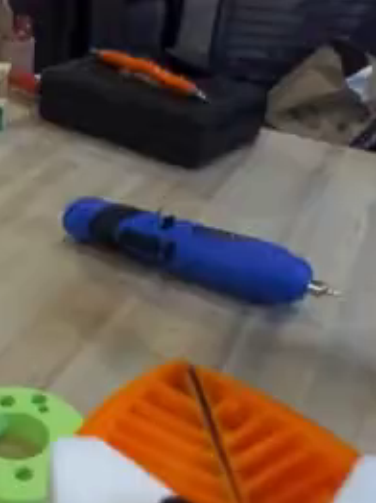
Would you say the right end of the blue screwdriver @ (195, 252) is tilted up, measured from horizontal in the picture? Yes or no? No
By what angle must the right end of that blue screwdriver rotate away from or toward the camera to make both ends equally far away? Turn it away from the camera by 14°
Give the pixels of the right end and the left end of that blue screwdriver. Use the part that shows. (334, 297) and (66, 210)
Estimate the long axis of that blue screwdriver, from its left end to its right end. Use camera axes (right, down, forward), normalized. [0.92, 0.32, -0.24]
